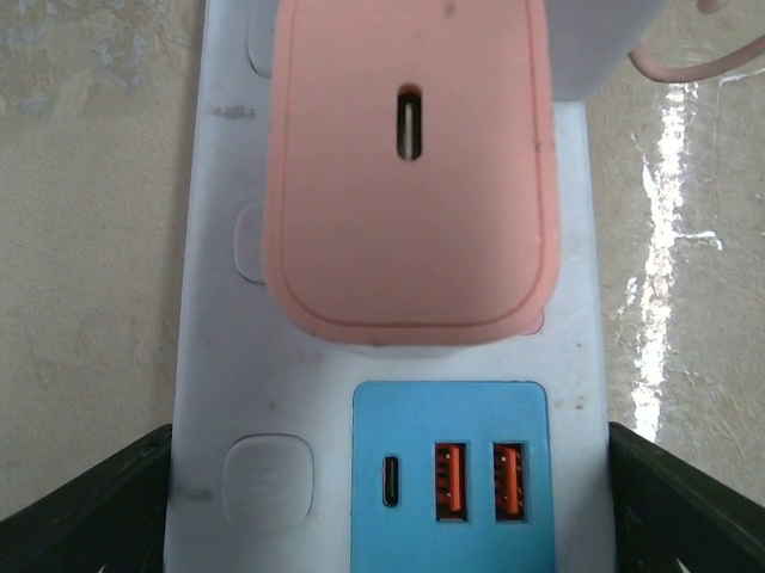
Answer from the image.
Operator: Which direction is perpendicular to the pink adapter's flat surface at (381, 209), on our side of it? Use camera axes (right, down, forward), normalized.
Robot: x=-0.01, y=-0.13, z=-0.99
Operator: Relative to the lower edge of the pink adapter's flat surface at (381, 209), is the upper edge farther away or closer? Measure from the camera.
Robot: farther away
